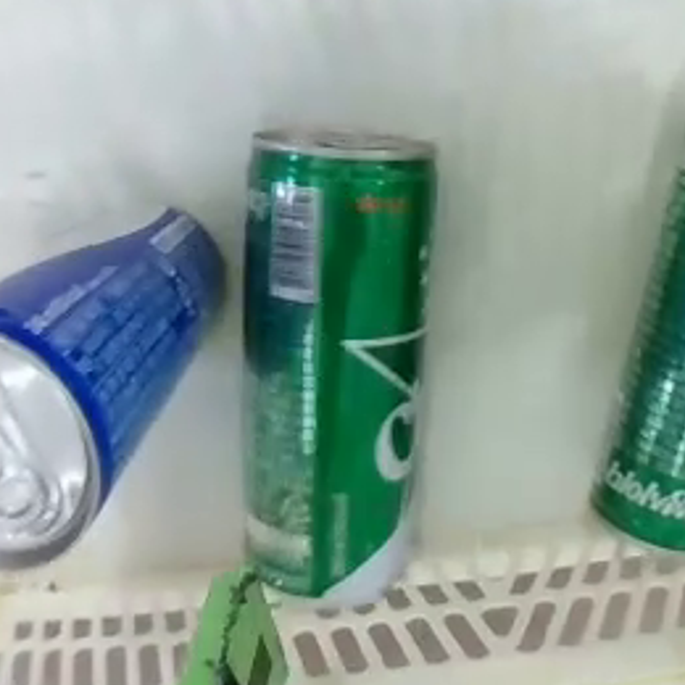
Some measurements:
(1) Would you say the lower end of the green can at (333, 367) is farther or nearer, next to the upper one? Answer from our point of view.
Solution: farther
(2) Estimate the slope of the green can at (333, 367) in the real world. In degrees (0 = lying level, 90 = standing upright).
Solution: 2 deg
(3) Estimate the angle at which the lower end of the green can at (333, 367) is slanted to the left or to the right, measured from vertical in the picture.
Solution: to the left by 3 deg
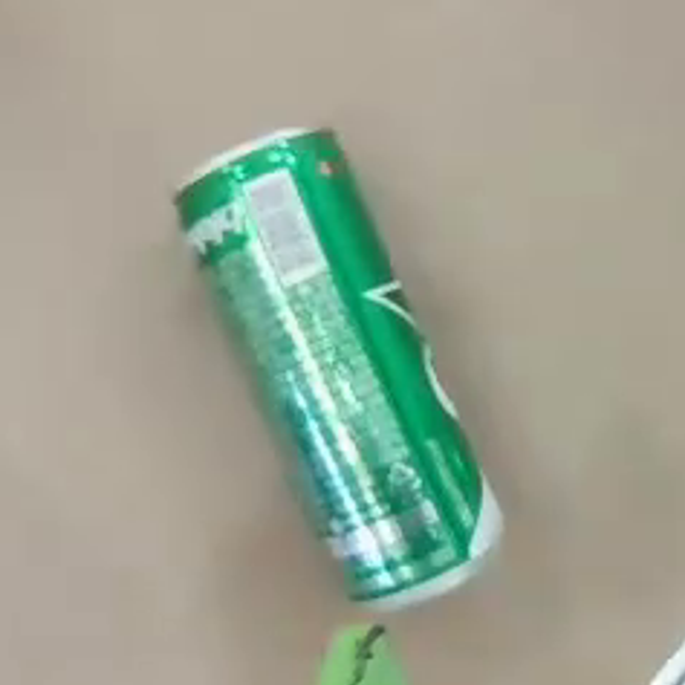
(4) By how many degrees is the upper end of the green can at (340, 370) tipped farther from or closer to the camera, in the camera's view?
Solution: closer to the camera by 2 deg
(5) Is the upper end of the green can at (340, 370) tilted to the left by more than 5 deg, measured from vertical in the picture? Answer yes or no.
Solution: yes
